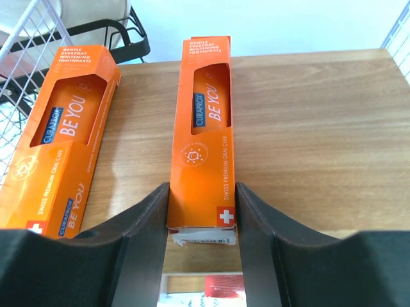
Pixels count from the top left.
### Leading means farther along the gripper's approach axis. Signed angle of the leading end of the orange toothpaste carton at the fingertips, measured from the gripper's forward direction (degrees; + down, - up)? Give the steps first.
Ends: upper <203, 36>; lower <201, 245>
Axis, lower to upper (right, down, forward): x=0.00, y=-0.82, z=0.57
Fingers: x=0.01, y=-0.76, z=0.65
Result: -6

